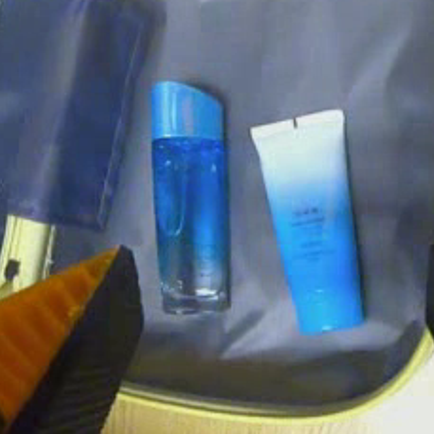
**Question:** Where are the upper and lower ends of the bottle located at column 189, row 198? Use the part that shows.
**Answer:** column 186, row 82 and column 194, row 313

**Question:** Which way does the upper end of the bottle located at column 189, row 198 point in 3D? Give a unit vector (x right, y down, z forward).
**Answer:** x=-0.03, y=-1.00, z=-0.01

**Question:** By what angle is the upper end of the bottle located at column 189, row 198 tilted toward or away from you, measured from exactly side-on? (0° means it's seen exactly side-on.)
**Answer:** 2 degrees away.

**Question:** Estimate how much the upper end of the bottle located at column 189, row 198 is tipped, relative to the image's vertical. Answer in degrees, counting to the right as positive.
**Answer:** -2

